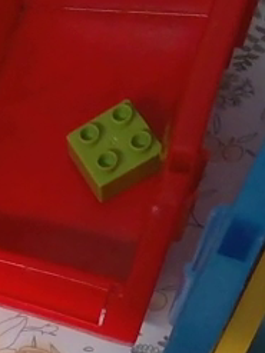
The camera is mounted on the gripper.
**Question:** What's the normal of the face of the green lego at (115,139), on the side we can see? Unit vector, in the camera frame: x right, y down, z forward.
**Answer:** [-0.05, -0.39, -0.92]

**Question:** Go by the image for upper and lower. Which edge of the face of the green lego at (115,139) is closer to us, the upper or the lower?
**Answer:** The lower edge.

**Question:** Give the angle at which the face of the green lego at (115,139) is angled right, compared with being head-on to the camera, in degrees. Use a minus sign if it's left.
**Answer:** -5

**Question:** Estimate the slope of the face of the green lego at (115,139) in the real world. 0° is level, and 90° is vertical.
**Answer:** 3 degrees.

